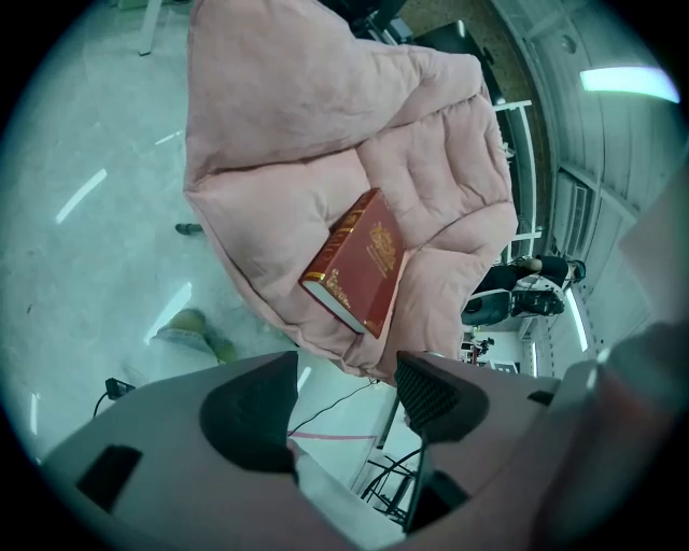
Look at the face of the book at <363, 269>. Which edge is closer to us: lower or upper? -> lower
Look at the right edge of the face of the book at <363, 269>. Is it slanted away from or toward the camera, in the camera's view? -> away
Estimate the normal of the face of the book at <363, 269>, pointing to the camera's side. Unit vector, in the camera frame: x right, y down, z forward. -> (0.72, -0.07, -0.69)
